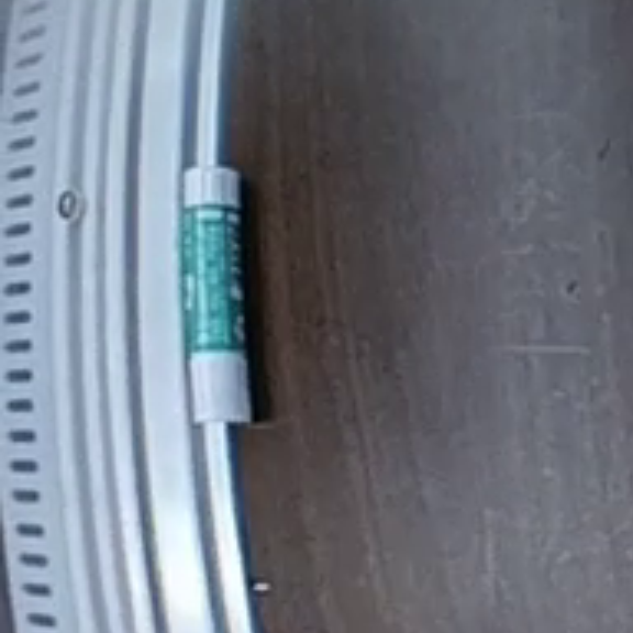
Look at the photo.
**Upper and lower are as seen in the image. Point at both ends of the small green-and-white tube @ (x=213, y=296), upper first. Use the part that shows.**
(x=211, y=169) and (x=222, y=423)

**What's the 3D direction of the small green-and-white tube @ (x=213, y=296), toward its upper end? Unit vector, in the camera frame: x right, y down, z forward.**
x=-0.05, y=-0.99, z=0.13

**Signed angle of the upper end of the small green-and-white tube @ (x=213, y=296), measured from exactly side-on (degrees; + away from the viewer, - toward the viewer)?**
8

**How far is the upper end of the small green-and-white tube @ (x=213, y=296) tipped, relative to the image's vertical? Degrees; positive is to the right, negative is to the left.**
-3

